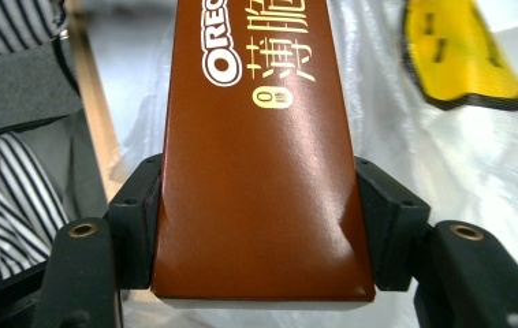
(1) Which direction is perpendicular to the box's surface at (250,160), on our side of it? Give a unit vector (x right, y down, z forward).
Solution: [0.11, -0.35, -0.93]
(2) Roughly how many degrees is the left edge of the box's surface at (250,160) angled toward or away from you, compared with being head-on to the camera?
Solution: toward by 5°
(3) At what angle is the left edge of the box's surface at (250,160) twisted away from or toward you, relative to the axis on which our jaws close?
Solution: 0°
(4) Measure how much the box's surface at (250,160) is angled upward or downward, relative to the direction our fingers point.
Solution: up by 39°
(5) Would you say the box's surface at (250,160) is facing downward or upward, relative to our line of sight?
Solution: up
